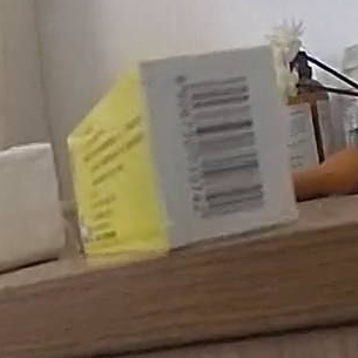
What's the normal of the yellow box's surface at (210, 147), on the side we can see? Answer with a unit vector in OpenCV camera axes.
[0.22, -0.10, -0.97]
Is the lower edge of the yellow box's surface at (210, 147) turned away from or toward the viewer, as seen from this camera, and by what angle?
8 degrees toward.
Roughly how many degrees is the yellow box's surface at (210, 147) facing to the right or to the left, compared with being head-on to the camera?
15 degrees right.
